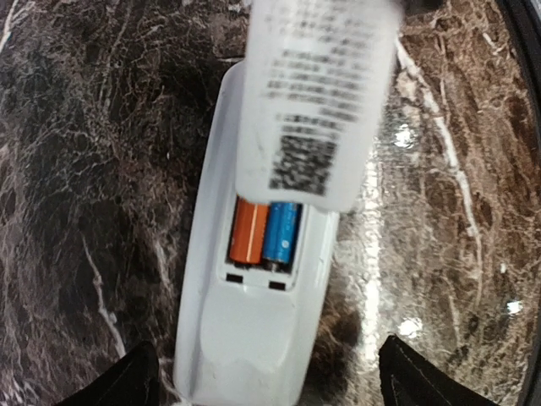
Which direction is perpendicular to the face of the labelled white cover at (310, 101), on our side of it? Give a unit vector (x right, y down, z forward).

(-0.08, 0.50, -0.86)

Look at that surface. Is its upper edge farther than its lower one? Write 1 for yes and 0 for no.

0

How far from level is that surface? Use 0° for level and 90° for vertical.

34°

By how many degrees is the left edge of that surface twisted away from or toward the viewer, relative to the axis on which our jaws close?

5° away from the viewer

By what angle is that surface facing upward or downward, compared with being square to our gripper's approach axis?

6° downward

